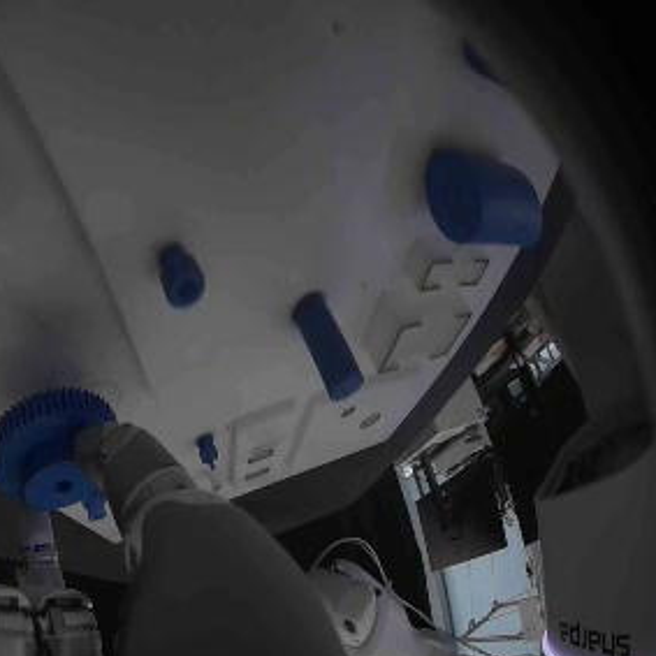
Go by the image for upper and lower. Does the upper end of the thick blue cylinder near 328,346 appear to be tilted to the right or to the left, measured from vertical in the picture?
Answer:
Left.
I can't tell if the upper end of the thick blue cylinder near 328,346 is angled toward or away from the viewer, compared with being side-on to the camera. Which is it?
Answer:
Away.
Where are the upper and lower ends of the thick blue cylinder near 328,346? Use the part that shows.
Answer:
303,300 and 350,394
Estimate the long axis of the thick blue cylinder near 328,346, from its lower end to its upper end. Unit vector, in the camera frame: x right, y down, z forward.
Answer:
[-0.48, -0.74, 0.46]
